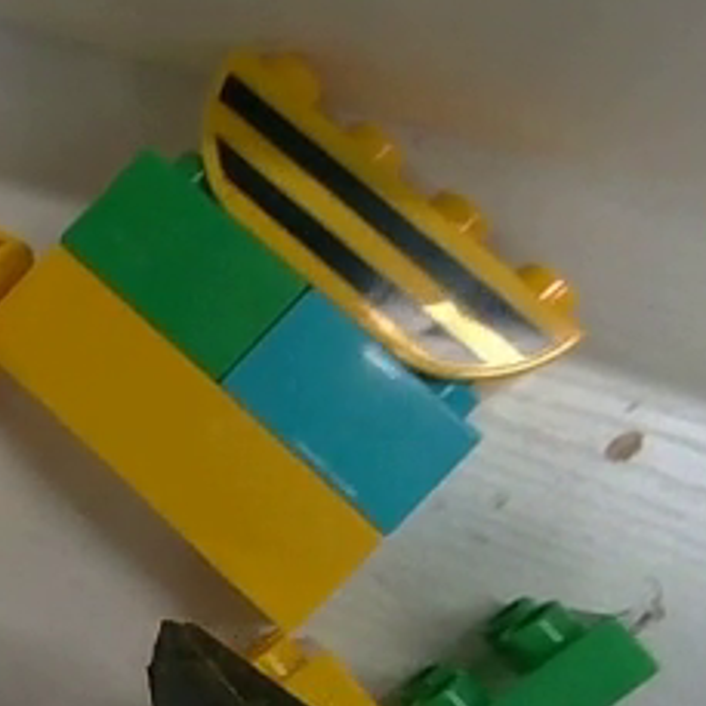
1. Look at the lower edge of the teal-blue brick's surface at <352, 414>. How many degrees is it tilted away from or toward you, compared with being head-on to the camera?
Toward me by 6 degrees.
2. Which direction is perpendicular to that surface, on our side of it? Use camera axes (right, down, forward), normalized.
(0.11, -0.16, -0.98)
